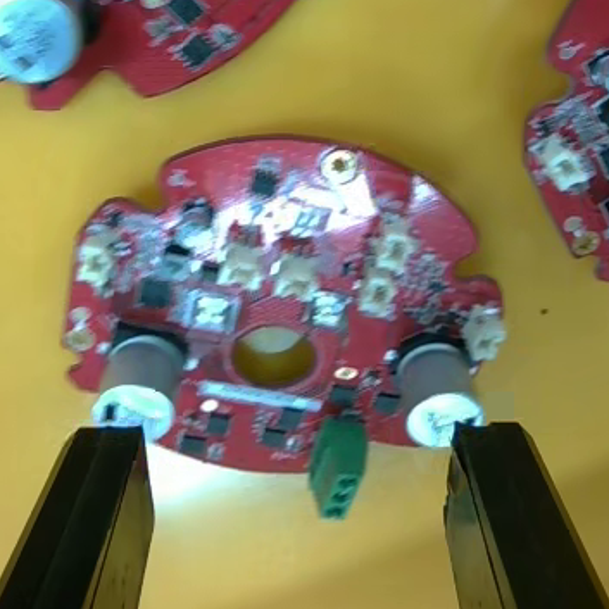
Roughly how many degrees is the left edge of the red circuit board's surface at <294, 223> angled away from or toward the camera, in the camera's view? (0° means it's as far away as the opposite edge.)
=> Toward the camera by 2°
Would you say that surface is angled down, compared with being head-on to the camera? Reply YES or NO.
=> YES
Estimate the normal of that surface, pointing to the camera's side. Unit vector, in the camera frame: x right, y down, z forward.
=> x=0.04, y=0.62, z=-0.79
